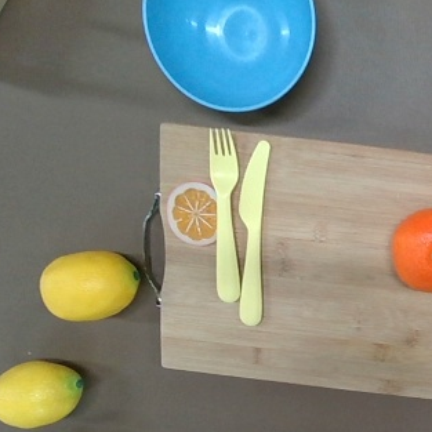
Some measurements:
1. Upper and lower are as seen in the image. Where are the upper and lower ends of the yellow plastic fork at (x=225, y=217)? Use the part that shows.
(x=222, y=128) and (x=227, y=301)
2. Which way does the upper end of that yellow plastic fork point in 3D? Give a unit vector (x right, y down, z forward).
x=-0.01, y=-0.99, z=-0.13
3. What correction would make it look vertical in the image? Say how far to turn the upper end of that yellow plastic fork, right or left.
Turn it 2° right.
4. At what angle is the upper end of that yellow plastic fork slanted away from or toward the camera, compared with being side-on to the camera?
8° toward the camera.
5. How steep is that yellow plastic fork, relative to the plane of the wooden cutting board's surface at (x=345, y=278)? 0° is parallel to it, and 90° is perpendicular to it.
0°.
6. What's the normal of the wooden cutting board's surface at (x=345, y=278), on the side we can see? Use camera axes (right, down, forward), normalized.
x=-0.30, y=0.12, z=-0.94
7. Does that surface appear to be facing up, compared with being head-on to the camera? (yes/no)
No.
